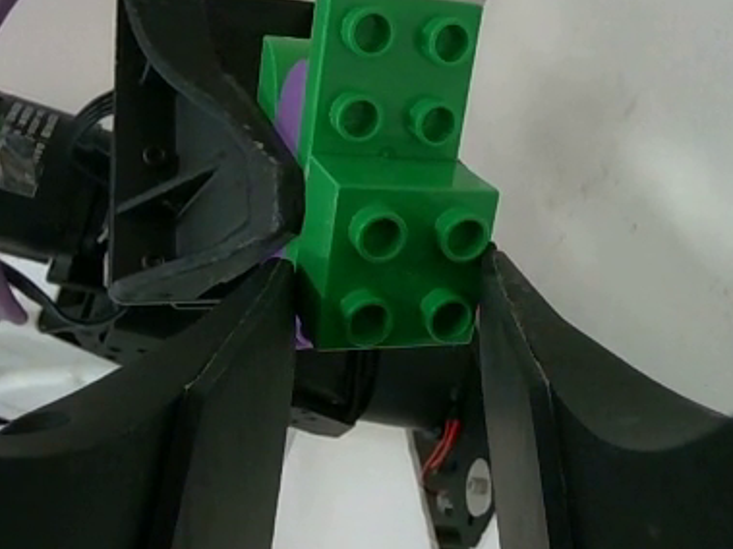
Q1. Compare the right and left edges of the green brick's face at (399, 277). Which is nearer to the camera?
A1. the left edge

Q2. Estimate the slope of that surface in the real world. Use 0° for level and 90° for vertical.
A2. 86 degrees

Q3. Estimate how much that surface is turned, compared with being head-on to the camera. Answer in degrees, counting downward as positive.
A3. 22

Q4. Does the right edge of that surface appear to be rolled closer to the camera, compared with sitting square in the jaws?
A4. no

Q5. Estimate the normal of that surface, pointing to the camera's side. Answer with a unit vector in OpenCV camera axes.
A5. x=0.24, y=0.36, z=-0.90

